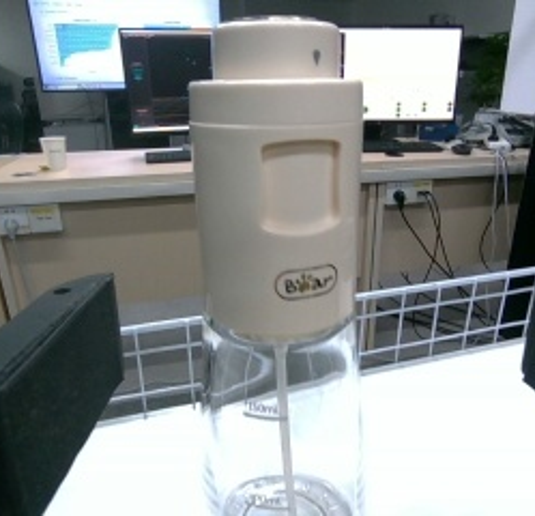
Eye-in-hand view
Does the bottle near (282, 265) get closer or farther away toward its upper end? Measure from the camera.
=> Closer.
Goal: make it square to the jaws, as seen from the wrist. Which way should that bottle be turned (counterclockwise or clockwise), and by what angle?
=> Turn it 1° clockwise.
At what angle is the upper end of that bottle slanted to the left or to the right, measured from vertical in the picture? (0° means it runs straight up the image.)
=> 1° to the left.
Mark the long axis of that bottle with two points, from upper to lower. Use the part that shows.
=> (278, 18) and (286, 515)
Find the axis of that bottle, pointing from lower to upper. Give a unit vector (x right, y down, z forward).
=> (-0.03, -0.96, -0.29)
